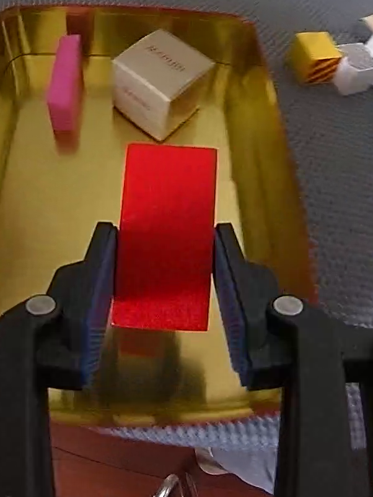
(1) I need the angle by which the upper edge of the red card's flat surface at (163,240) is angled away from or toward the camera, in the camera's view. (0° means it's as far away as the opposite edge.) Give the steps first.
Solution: Normal (right, down, forward): x=0.03, y=0.02, z=-1.00
Result: 0 degrees.
